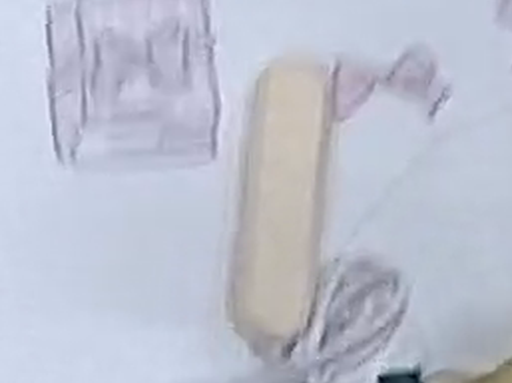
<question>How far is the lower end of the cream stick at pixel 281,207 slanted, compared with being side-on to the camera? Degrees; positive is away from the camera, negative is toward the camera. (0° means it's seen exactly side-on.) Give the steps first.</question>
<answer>Ends: lower 264,358; upper 298,57
Axis, upper to lower (right, down, forward): (-0.11, 0.95, -0.28)
Result: -16</answer>
